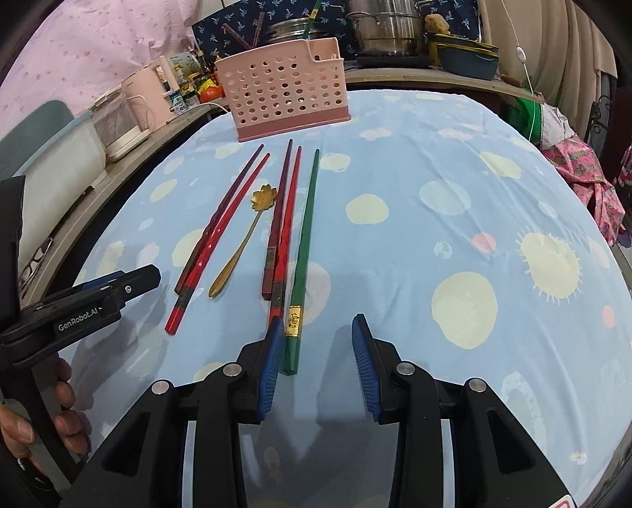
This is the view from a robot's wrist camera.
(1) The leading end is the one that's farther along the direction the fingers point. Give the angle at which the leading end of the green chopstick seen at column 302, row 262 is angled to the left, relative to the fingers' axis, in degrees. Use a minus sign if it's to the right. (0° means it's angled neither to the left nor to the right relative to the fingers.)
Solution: -4
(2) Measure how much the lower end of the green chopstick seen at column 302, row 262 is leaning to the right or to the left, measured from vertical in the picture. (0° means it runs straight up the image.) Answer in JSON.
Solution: {"direction": "left", "degrees": 7}
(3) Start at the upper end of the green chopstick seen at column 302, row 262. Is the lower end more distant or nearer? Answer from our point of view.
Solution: nearer
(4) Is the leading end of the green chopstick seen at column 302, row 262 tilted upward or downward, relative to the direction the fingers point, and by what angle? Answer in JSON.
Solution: {"direction": "up", "degrees": 36}
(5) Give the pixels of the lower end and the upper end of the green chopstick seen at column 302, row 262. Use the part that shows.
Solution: column 288, row 375 and column 318, row 149
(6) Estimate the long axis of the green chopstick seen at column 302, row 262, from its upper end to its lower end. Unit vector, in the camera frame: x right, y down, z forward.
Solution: (-0.06, 0.75, -0.66)
